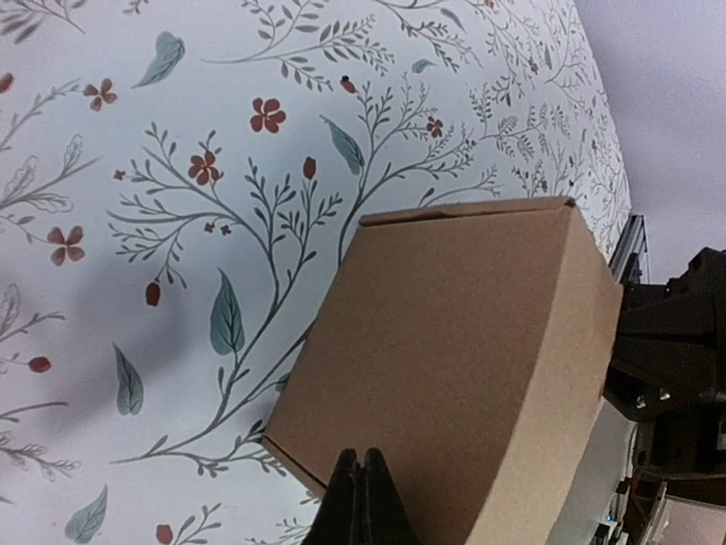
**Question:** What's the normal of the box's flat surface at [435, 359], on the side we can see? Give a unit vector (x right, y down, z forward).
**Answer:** x=-0.68, y=-0.47, z=-0.56

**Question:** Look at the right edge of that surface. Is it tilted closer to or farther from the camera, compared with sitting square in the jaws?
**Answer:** closer to the camera

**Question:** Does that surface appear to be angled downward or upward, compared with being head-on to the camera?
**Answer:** upward

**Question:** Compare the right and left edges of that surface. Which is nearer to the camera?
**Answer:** the right edge

